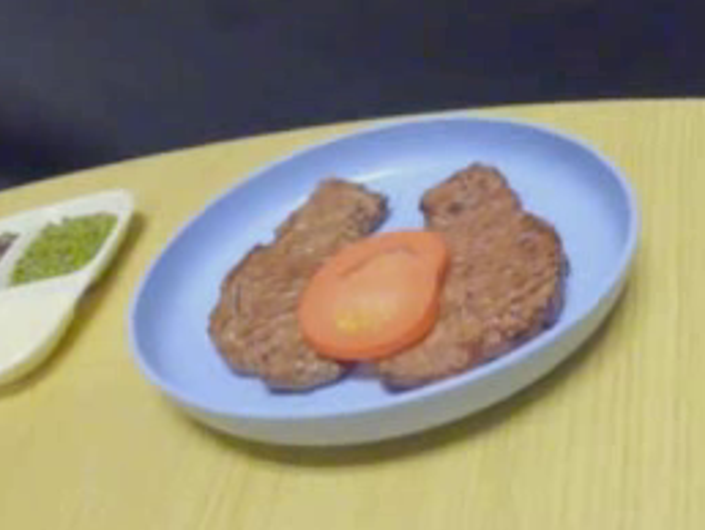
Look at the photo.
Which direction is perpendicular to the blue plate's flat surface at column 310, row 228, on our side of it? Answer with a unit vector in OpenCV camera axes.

x=-0.29, y=-0.75, z=-0.59

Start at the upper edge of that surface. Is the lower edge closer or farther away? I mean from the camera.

Closer

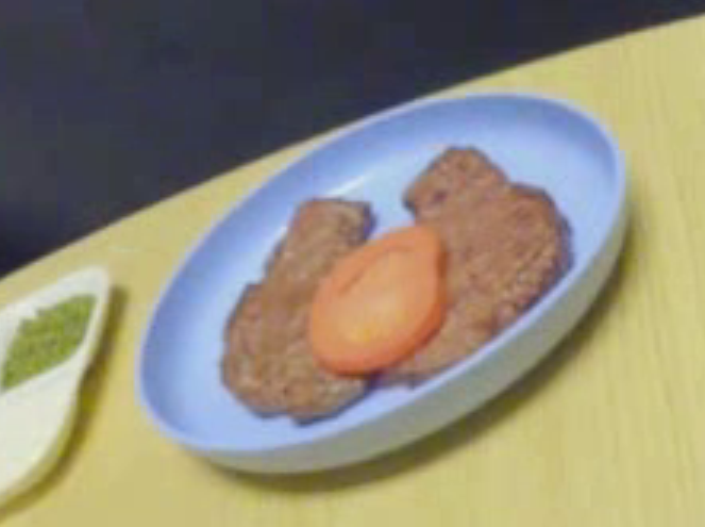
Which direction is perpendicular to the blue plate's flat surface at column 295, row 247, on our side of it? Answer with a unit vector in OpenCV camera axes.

x=-0.49, y=-0.69, z=-0.54

